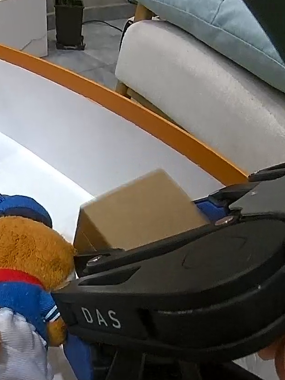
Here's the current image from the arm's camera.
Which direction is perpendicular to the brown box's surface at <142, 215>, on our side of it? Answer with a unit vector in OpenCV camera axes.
[0.16, -0.69, -0.71]
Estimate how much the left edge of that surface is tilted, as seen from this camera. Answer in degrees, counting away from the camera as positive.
-12
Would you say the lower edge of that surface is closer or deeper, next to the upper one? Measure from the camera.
Closer.
